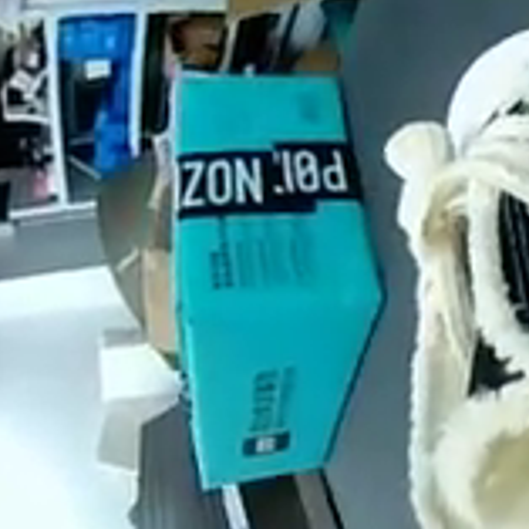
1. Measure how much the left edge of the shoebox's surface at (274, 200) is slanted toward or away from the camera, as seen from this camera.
10° toward the camera
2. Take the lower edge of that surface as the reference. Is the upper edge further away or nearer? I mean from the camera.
further away
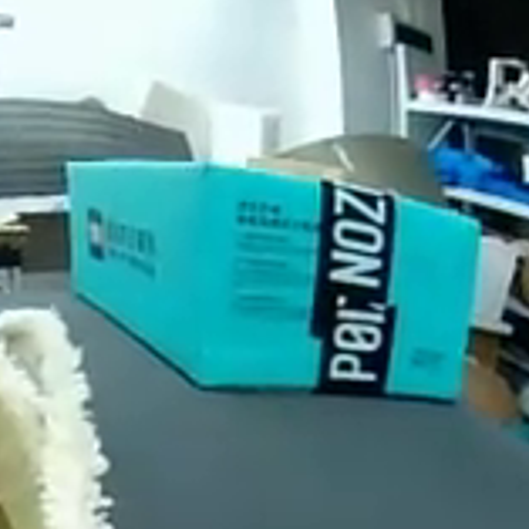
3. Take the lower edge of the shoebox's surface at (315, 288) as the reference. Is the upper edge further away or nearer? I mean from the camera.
nearer
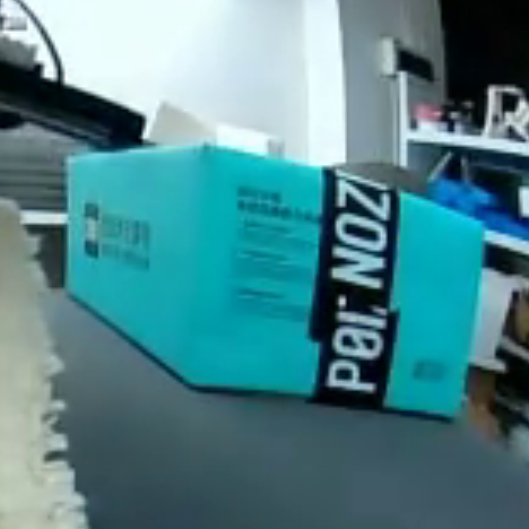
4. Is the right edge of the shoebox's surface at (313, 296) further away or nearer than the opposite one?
further away
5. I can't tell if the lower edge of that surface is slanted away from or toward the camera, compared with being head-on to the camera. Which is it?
away from the camera
